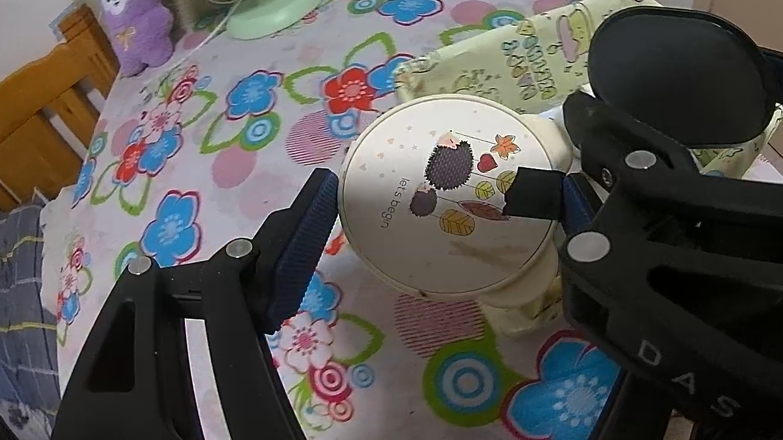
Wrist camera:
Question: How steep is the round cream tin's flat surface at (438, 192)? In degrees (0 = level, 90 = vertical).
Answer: 14°

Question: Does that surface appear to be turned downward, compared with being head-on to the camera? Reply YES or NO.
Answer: NO

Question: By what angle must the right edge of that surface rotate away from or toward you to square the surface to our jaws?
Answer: Turn it away from me by 2°

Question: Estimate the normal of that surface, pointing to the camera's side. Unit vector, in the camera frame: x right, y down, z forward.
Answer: [-0.16, -0.22, -0.96]

